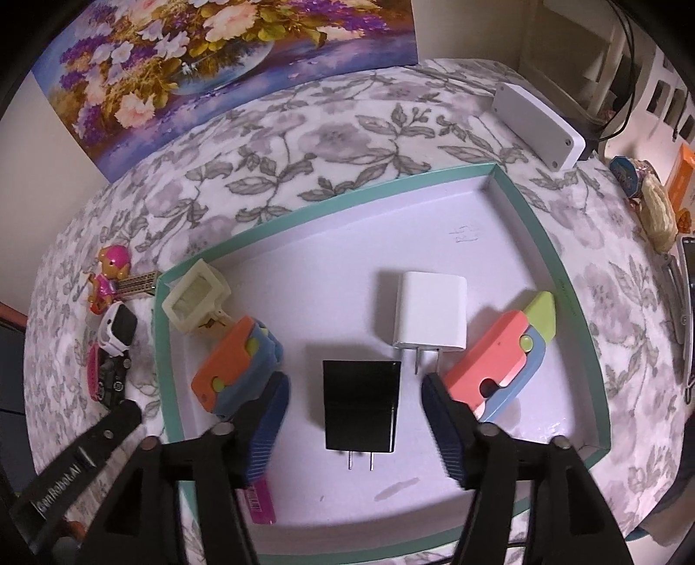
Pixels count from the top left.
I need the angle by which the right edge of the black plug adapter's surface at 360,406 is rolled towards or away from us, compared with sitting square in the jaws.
towards us by 10 degrees
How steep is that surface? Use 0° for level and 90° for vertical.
6 degrees
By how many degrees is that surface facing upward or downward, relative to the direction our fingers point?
upward by 26 degrees
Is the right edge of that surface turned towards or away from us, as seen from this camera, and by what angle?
towards us by 8 degrees
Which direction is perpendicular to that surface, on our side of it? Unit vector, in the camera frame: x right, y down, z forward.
[-0.18, -0.27, -0.95]
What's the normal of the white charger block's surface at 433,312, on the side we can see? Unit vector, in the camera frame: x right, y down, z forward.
[-0.13, -0.35, -0.93]
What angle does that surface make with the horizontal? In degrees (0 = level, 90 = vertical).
2 degrees
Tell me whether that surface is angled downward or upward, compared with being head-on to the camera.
upward
